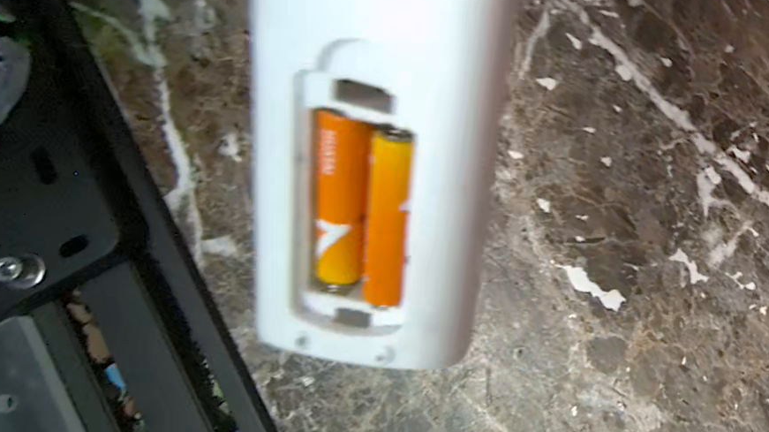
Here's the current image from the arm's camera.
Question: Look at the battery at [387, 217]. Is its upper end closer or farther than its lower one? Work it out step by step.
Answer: Ends: upper [392, 127]; lower [381, 308]
Axis, lower to upper (right, down, forward): x=0.04, y=-0.90, z=-0.43
Result: closer

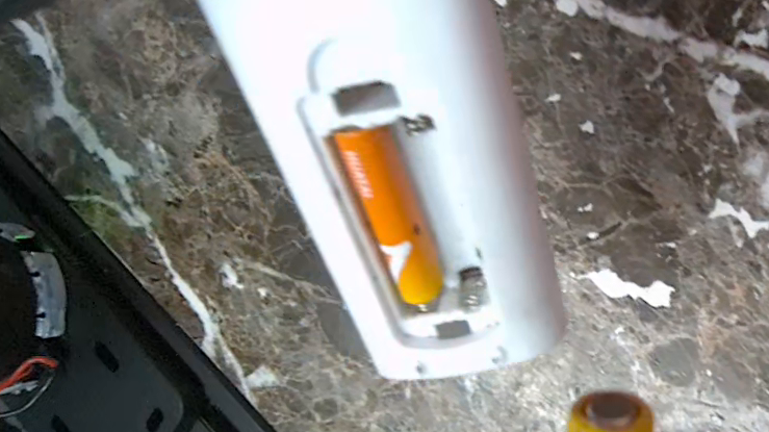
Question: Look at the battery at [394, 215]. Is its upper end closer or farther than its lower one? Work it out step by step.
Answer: Ends: upper [357, 123]; lower [429, 304]
Axis, lower to upper (right, down, forward): x=-0.33, y=-0.79, z=-0.51
Result: closer

